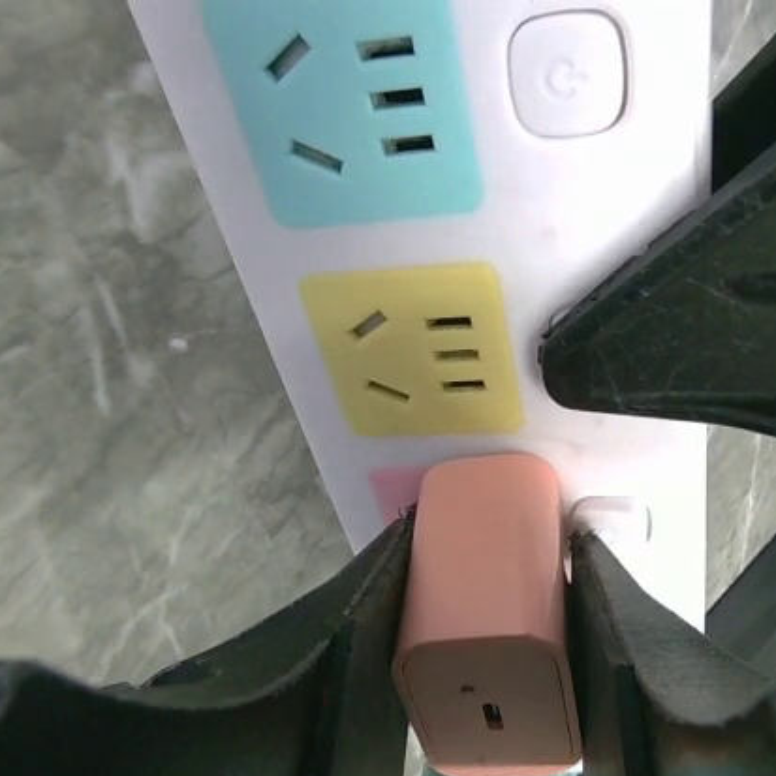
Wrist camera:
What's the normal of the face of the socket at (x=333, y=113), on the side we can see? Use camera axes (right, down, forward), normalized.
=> [-0.27, 0.57, -0.78]
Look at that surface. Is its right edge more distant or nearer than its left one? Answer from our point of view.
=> Nearer.
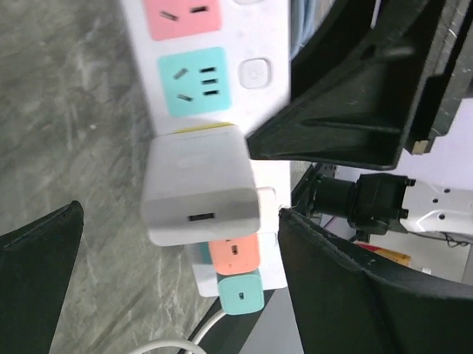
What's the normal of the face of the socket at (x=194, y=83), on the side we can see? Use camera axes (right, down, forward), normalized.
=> [0.14, 0.59, -0.79]
